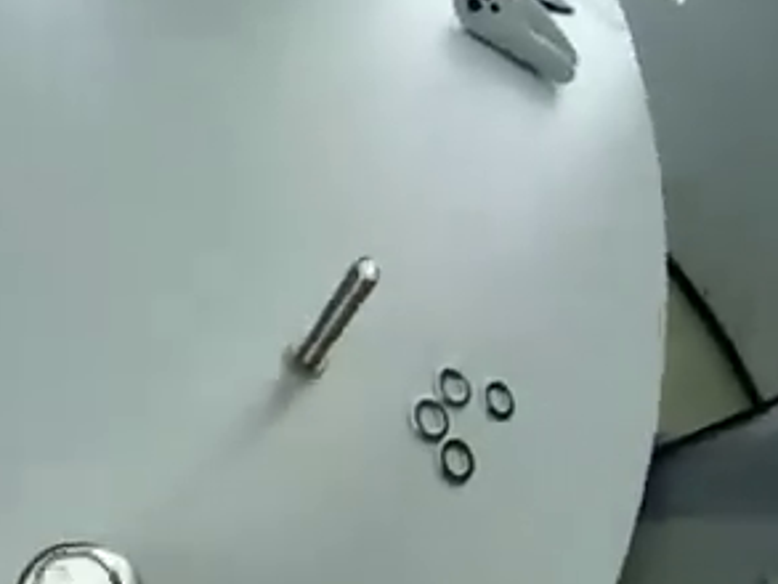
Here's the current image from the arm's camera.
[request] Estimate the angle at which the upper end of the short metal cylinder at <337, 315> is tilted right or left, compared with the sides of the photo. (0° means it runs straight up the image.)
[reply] 33° right
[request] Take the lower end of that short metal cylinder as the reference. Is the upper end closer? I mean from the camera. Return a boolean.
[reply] true
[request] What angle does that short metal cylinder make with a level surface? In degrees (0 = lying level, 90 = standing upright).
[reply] 89°
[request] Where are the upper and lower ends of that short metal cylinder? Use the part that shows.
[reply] <372, 260> and <300, 369>
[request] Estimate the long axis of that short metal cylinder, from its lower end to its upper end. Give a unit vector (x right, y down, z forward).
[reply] [0.43, -0.56, -0.71]
